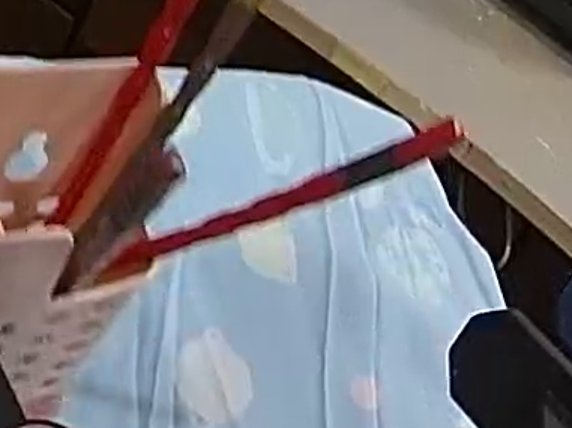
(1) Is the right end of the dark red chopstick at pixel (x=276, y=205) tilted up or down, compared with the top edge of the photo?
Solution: up
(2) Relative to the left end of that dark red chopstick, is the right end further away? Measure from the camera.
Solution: no
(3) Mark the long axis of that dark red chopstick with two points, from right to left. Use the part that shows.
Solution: (x=459, y=129) and (x=86, y=270)
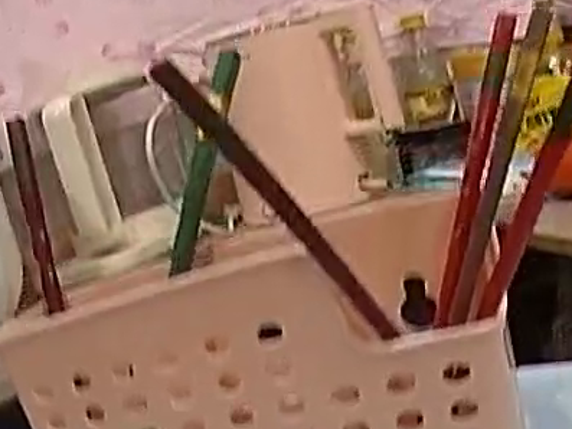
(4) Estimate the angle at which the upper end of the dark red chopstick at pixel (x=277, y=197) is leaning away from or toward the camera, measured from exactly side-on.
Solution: toward the camera by 23 deg
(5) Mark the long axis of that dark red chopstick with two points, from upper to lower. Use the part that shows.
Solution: (x=156, y=62) and (x=394, y=340)
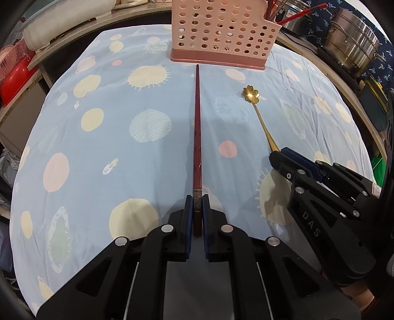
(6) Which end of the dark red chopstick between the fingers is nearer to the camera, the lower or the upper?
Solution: the lower end
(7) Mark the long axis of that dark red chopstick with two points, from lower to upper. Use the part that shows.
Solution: (x=197, y=236) and (x=197, y=64)
